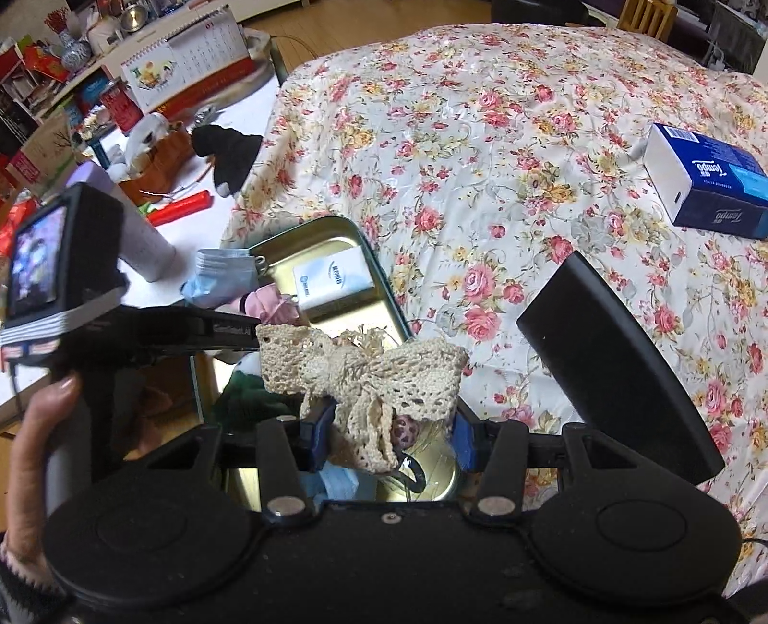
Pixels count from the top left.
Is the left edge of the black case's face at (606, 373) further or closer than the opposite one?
Further.
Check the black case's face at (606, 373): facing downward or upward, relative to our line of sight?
Down.
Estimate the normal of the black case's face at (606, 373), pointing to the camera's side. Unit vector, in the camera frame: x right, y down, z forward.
[-0.85, 0.29, -0.44]
